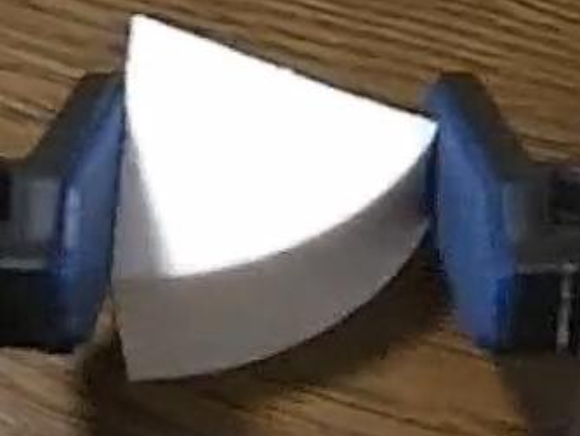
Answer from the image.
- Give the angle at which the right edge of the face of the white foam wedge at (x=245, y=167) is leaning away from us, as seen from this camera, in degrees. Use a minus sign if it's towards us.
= 7
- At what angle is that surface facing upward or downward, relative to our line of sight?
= up by 30 degrees
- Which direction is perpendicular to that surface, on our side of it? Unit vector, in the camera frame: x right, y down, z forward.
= x=0.13, y=-0.47, z=-0.87
